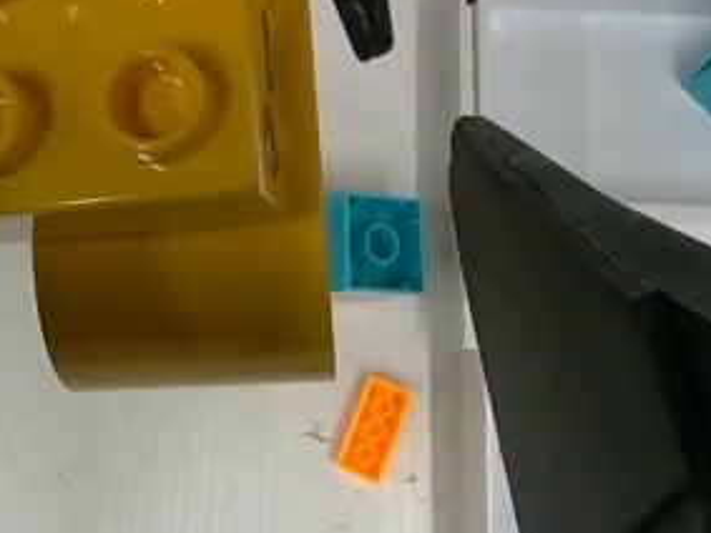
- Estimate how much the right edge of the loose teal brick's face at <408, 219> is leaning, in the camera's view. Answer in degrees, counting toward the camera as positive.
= -27
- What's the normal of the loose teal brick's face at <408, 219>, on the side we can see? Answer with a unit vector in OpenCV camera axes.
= (0.41, 0.01, -0.91)
